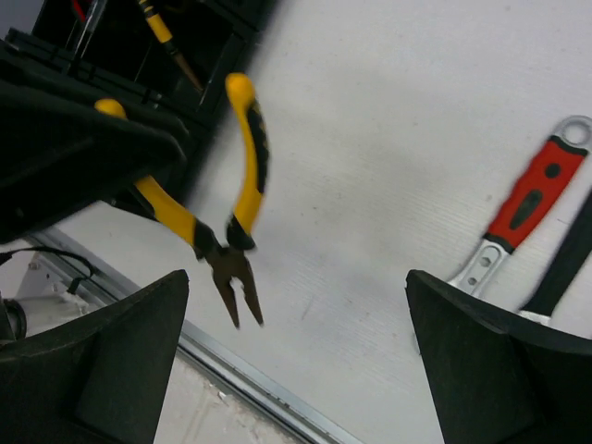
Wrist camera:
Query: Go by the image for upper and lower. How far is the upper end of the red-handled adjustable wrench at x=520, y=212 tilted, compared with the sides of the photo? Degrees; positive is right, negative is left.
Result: 35
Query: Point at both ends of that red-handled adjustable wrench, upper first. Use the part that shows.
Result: x=586, y=117 and x=464, y=293
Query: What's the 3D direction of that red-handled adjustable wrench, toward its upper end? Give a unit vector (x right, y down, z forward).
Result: x=0.51, y=-0.85, z=-0.14
